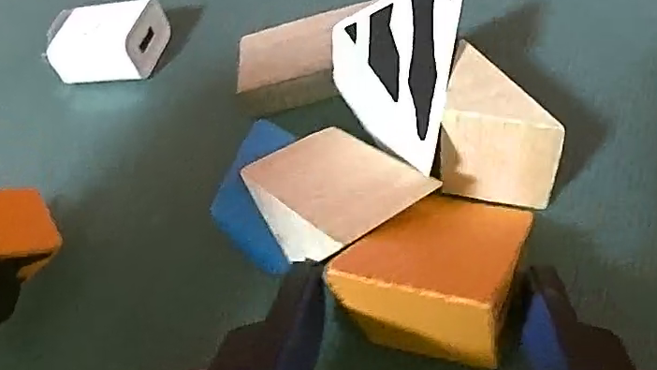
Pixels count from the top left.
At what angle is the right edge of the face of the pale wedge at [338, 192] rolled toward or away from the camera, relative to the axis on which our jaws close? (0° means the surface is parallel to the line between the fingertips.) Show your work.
Normal (right, down, forward): (-0.04, -0.74, -0.68)
Line between the fingertips: (0.99, 0.01, -0.15)
Result: Away from the camera by 3 degrees.

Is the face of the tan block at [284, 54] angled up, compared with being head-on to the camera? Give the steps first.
Normal (right, down, forward): (-0.29, -0.50, -0.82)
Result: Yes.

